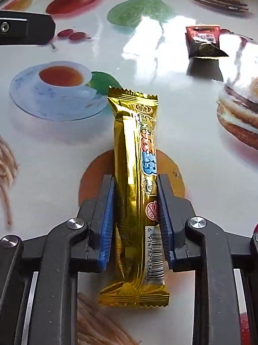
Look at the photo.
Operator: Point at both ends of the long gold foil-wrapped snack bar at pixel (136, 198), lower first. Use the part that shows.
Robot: (139, 307) and (133, 87)
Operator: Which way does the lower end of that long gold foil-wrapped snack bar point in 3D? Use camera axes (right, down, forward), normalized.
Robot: x=0.01, y=0.95, z=-0.30
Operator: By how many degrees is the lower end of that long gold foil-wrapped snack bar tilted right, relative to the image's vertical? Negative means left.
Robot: 2
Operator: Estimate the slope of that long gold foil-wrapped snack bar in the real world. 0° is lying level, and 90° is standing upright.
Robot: 4°
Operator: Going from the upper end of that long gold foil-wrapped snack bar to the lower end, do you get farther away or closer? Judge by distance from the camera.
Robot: closer
